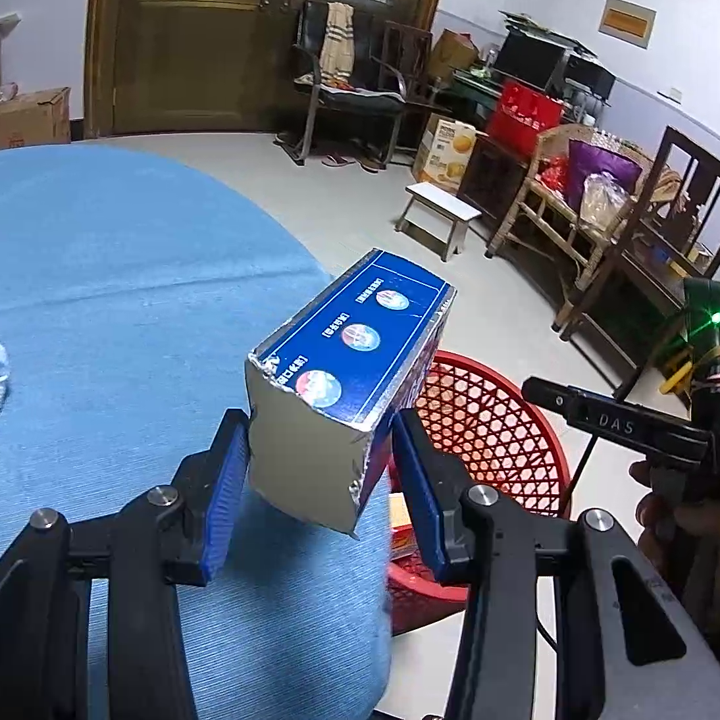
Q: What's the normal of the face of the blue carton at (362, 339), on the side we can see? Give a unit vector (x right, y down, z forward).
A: [0.16, -0.67, -0.72]
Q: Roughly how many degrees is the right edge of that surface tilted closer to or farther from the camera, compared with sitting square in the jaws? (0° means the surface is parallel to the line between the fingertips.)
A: Farther by 4 deg
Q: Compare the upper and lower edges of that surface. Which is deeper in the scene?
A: Upper
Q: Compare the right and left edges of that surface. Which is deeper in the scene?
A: Right
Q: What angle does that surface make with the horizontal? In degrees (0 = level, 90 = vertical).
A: 6 deg
